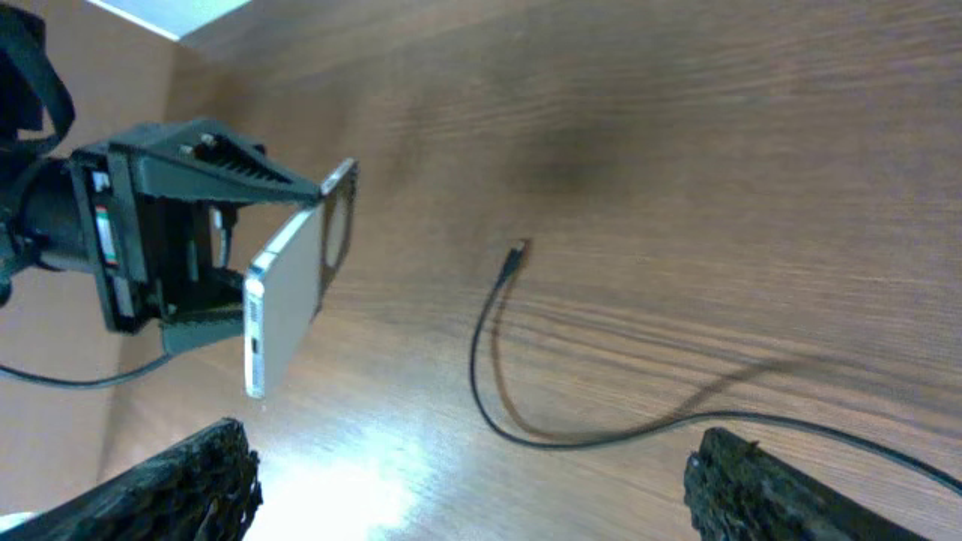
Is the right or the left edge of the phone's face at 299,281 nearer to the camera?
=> the left edge
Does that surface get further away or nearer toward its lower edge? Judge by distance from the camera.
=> further away
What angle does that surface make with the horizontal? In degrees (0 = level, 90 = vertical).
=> 50°
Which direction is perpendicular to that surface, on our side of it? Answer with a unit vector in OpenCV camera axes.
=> x=0.99, y=0.15, z=0.05
